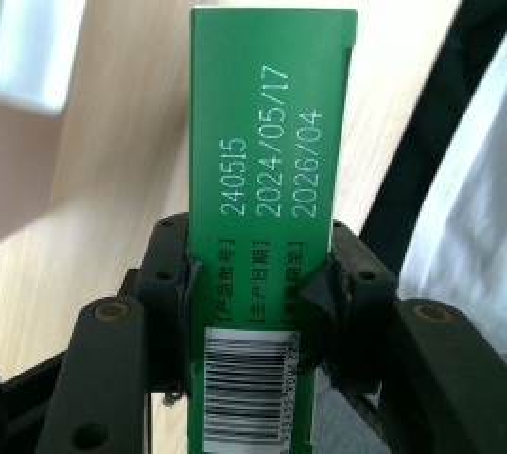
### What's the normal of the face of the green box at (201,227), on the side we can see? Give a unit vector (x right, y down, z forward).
[0.04, 0.23, -0.97]

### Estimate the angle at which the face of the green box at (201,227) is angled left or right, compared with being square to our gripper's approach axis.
3° left

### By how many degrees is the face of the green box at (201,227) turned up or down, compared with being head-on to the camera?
13° down

